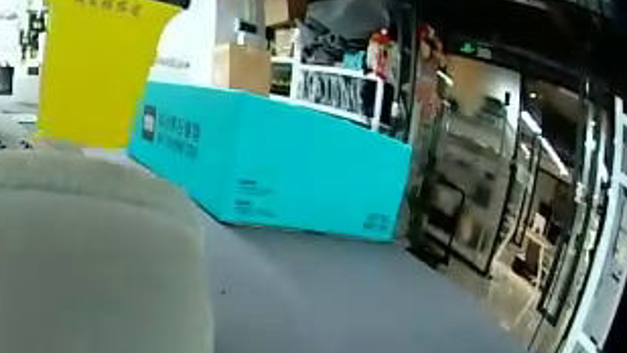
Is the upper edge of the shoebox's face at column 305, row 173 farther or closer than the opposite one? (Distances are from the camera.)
closer
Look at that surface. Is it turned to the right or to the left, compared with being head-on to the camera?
right
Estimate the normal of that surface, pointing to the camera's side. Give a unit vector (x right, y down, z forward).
x=0.62, y=0.27, z=-0.74
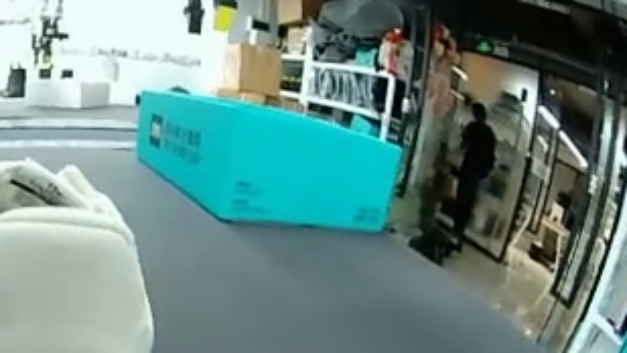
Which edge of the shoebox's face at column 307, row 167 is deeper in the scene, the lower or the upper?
lower
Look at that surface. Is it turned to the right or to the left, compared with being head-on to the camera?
right
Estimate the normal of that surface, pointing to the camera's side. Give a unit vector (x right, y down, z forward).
x=0.60, y=0.28, z=-0.75
